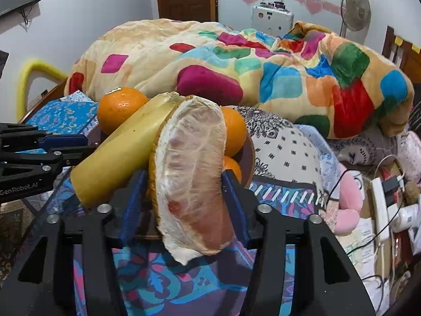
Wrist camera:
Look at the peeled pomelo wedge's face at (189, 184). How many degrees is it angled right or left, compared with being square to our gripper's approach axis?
21° right
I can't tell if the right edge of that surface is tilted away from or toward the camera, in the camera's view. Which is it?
away
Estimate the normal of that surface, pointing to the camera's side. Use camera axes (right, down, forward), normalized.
x=0.45, y=-0.14, z=-0.88
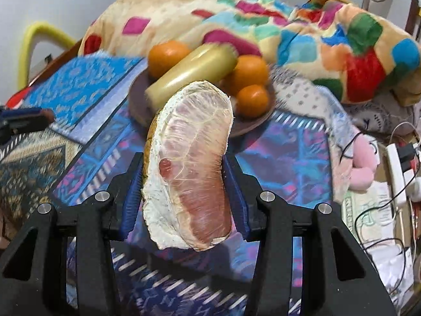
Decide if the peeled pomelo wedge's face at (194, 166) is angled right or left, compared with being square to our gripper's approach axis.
right
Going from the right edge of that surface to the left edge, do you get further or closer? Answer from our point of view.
closer
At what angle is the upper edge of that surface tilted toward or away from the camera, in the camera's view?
9° away
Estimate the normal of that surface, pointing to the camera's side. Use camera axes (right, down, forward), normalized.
x=0.49, y=-0.18, z=-0.85
